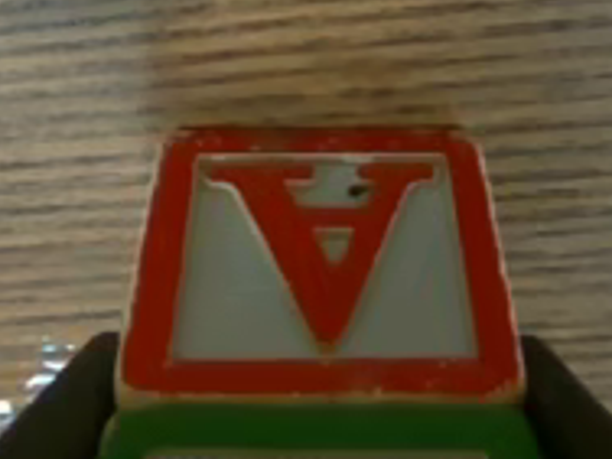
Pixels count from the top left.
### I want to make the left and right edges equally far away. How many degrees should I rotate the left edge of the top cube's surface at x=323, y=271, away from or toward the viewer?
turn it 2 degrees away from the viewer

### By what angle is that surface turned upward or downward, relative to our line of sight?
42 degrees up

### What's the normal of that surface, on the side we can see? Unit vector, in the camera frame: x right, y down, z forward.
[0.02, -0.70, -0.72]

